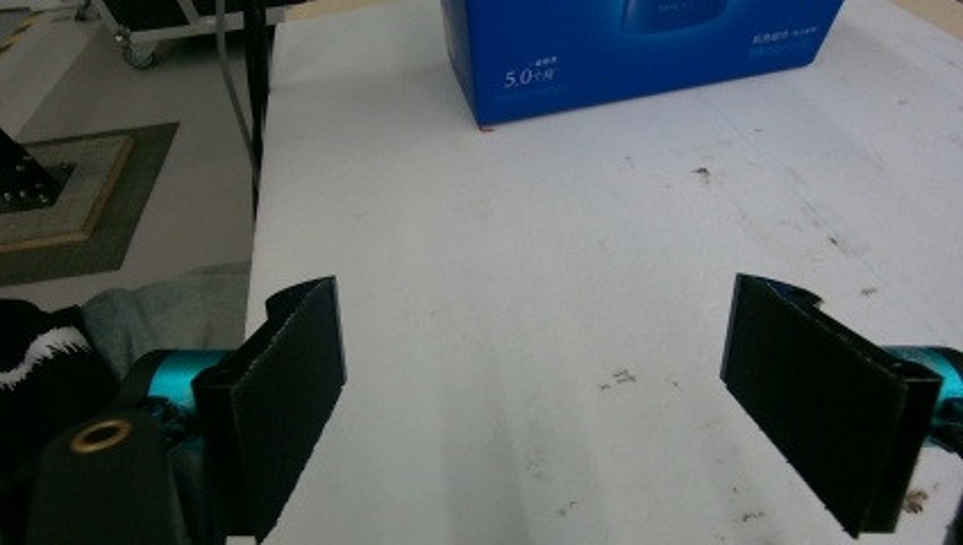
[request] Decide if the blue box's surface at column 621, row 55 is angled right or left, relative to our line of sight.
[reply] Right
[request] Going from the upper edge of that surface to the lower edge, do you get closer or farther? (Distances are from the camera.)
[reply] Farther
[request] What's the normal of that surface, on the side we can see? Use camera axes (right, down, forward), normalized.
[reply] [0.23, 0.76, -0.61]
